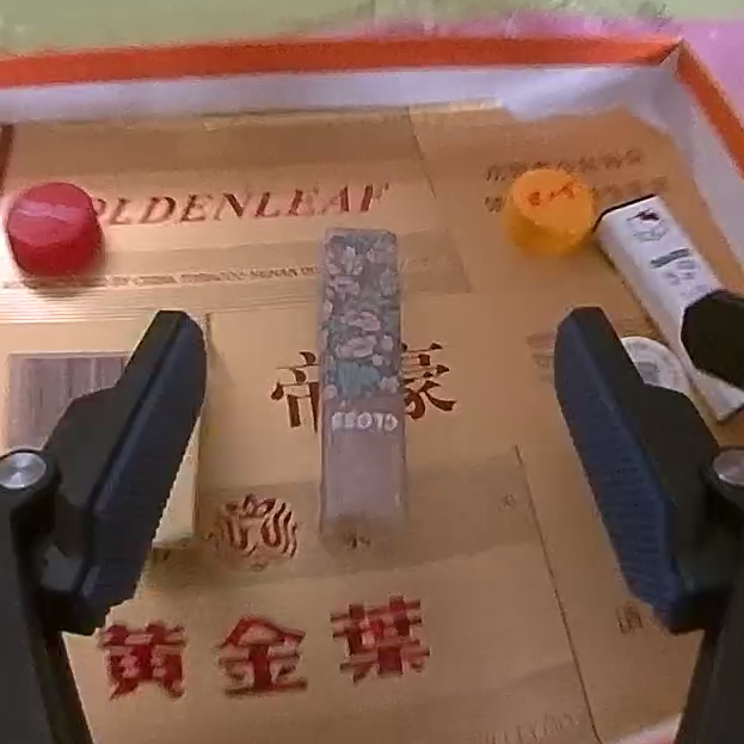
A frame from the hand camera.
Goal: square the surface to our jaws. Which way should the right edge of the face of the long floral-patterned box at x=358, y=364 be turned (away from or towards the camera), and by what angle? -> turn it 6° towards the camera
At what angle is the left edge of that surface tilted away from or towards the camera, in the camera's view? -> 6° towards the camera
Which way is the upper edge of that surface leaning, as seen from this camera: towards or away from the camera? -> away from the camera
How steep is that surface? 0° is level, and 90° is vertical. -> 4°
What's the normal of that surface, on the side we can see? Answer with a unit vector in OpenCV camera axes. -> [0.11, -0.40, -0.91]
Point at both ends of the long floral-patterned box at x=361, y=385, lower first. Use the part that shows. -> x=363, y=539 and x=360, y=229
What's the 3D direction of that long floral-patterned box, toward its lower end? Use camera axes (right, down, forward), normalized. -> [0.01, 0.92, -0.40]
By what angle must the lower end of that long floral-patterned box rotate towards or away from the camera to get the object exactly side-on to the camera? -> turn it 23° away from the camera
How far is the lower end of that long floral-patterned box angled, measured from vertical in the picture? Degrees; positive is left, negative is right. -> 0
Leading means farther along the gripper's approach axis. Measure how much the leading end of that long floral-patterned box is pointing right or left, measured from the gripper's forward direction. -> 1° left
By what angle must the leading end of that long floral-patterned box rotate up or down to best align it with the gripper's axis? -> turn it 33° down
